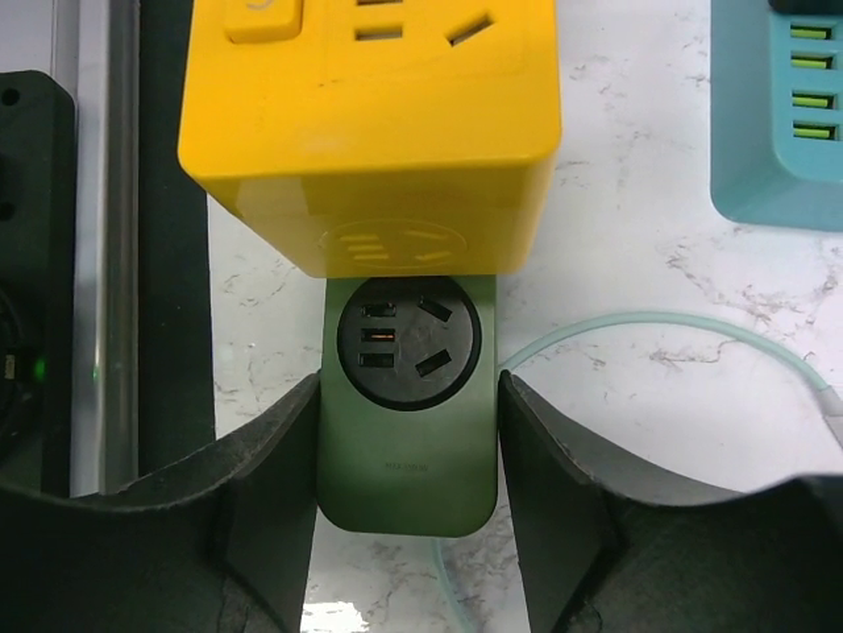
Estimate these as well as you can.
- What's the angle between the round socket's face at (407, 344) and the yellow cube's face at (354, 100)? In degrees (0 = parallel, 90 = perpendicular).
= 3°
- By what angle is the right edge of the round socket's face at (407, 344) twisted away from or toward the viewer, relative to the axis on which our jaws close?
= 5° toward the viewer
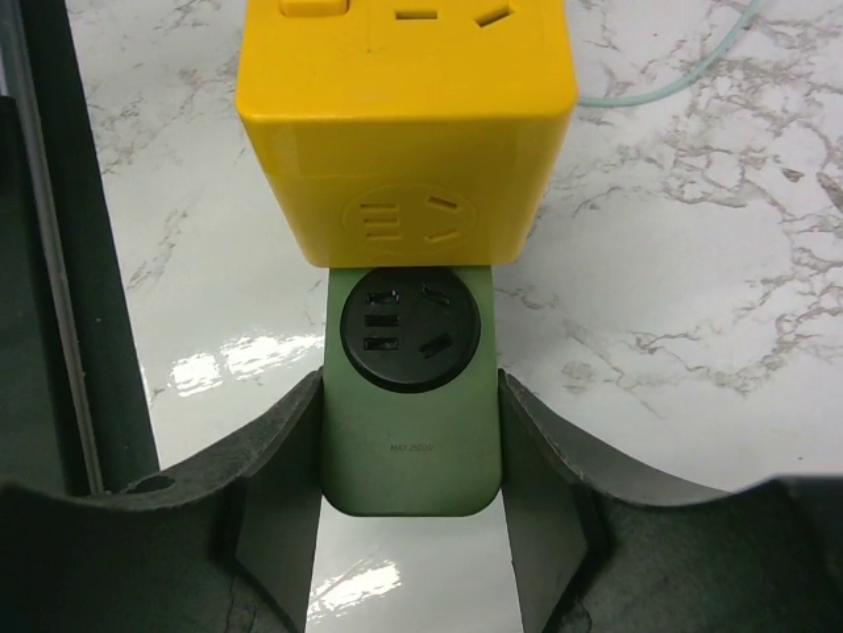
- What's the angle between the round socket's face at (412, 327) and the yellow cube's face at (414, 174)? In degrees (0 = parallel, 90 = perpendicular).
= 84°
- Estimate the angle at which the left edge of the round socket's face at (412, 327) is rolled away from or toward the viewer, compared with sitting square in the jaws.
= 3° away from the viewer
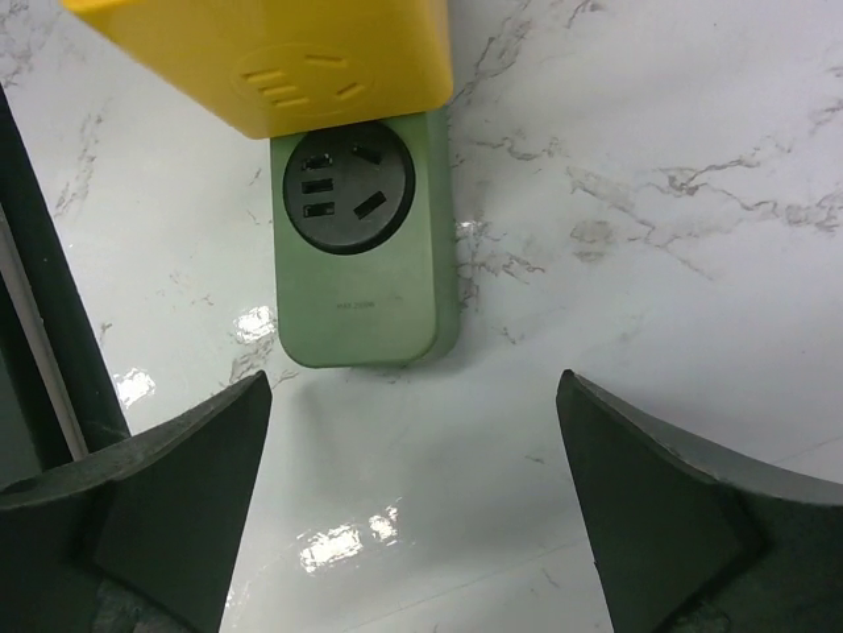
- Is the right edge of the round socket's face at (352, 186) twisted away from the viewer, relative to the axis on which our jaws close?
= no
